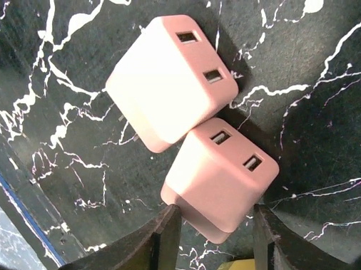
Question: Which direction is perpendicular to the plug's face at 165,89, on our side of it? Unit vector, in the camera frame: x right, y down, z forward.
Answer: [-0.52, 0.31, -0.79]

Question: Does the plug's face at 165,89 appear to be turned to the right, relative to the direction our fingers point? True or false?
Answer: false

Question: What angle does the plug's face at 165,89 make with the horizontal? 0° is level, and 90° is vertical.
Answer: 8°

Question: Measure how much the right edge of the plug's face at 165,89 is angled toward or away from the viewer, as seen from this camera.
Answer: toward the viewer by 35°

